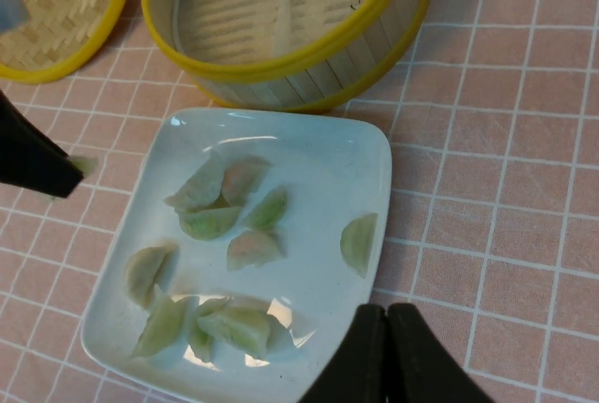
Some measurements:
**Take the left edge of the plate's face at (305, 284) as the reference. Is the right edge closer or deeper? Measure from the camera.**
Closer

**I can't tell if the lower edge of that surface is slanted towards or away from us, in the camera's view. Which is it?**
Towards

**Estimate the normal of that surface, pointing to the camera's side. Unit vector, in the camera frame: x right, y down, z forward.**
(-0.39, -0.35, -0.86)

